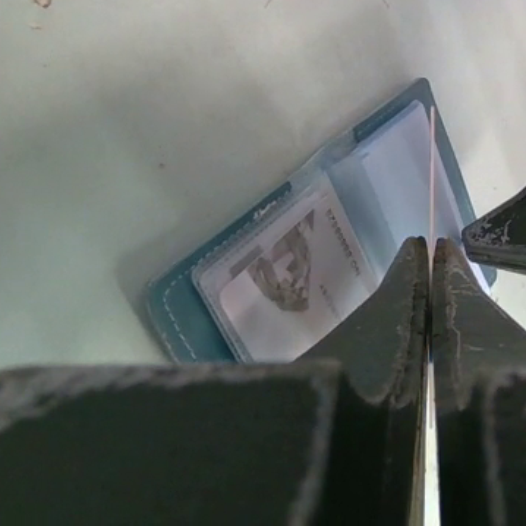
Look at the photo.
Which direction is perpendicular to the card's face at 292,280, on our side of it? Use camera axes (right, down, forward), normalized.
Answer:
[0.66, -0.05, -0.75]
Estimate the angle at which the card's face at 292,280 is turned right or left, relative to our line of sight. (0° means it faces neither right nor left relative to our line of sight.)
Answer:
44° right
